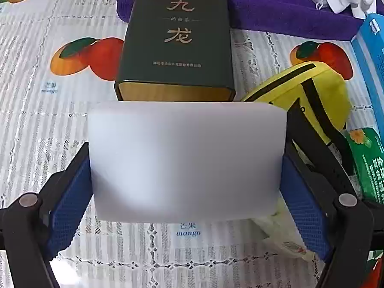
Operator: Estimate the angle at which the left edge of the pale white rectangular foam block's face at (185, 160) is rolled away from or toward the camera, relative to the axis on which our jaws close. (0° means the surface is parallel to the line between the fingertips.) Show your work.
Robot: Normal (right, down, forward): x=0.09, y=0.26, z=-0.96
Line between the fingertips: x=1.00, y=0.00, z=0.03
Result: 3° toward the camera.
